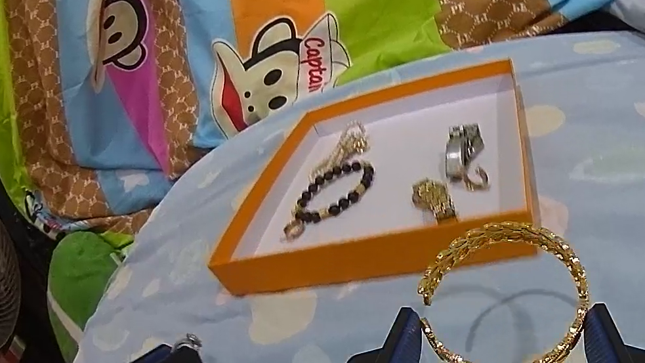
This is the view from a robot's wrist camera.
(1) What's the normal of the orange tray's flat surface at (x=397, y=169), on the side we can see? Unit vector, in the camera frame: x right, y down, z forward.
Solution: x=-0.46, y=-0.77, z=-0.46
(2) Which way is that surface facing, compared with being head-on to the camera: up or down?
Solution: Up
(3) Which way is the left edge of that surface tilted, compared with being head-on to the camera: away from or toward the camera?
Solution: Away
